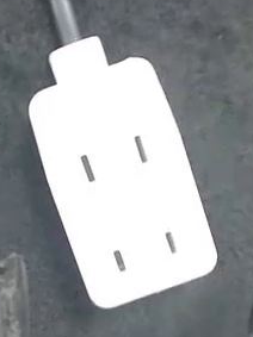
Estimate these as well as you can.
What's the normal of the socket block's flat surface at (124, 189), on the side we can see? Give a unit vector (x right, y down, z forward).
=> (0.06, 0.04, -1.00)
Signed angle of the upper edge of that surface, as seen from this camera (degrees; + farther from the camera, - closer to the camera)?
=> -4
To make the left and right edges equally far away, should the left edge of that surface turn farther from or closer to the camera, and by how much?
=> Turn it farther from the camera by 4°.
